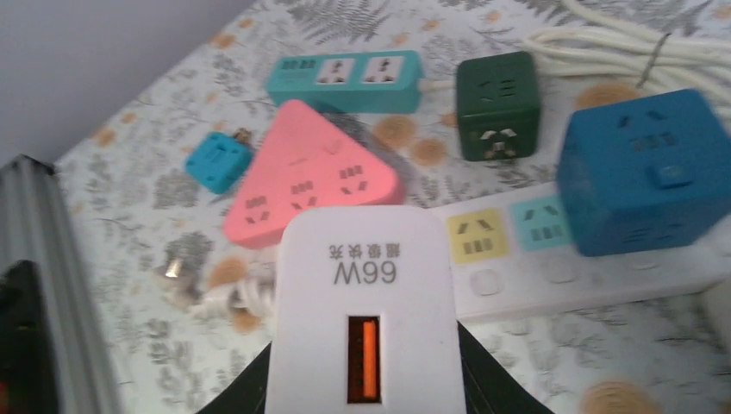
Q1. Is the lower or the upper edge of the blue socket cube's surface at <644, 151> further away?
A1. The upper edge.

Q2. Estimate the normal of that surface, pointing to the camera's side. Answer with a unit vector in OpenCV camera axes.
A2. [-0.31, -0.47, -0.82]

